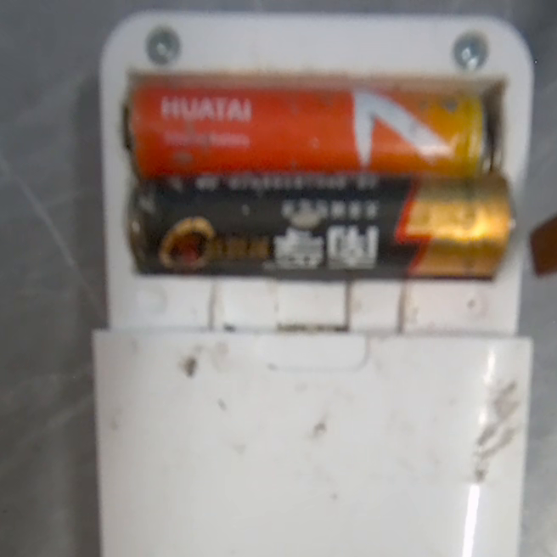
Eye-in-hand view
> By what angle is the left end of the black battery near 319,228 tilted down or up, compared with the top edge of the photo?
1 degree up
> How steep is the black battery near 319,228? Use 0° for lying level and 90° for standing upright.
1 degree
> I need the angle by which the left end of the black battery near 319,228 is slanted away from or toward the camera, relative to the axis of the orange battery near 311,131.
3 degrees away from the camera
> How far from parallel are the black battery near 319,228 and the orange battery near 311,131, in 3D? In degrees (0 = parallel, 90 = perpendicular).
3 degrees
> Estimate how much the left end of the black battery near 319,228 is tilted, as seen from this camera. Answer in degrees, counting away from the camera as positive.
1
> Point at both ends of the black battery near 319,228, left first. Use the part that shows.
128,224 and 511,231
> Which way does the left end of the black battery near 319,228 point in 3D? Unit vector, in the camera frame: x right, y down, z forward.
x=-1.00, y=-0.01, z=0.08
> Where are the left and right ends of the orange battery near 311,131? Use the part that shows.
127,131 and 495,132
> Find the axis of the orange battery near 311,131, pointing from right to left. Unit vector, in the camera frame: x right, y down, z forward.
x=-1.00, y=0.01, z=0.02
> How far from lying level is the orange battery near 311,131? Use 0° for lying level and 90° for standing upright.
2 degrees
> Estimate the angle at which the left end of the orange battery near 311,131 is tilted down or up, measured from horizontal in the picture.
0 degrees
